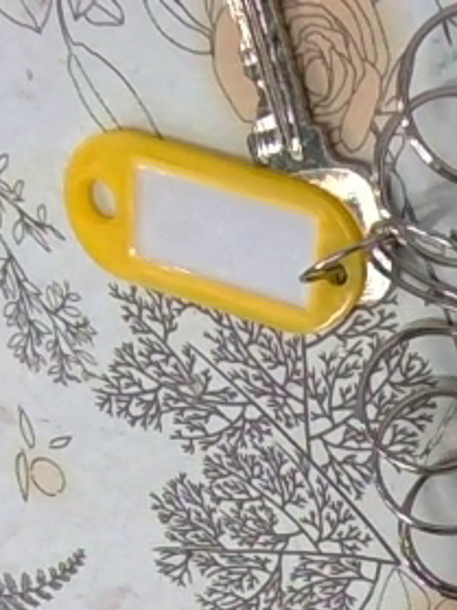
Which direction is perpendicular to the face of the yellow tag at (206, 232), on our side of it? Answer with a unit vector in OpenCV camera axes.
(-0.50, 0.22, -0.83)

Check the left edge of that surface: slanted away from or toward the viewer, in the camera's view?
Away

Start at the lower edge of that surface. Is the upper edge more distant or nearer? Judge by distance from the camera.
Nearer

